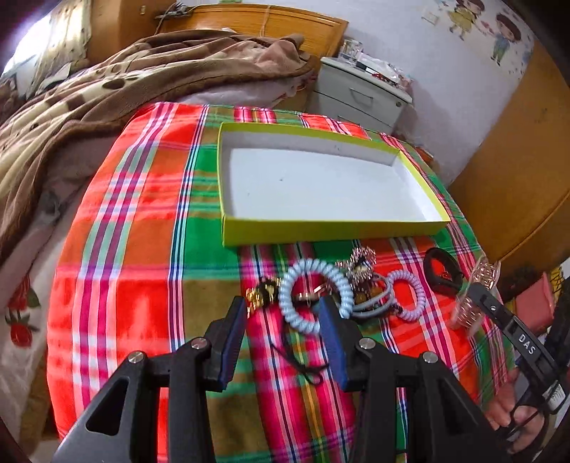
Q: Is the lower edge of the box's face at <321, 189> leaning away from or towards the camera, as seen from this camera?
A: towards
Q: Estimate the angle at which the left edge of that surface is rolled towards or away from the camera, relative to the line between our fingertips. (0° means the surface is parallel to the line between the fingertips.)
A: 13° towards
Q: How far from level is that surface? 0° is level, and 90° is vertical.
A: 0°
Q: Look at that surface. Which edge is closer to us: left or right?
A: left
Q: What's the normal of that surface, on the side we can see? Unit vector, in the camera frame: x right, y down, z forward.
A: x=0.24, y=-0.58, z=-0.78
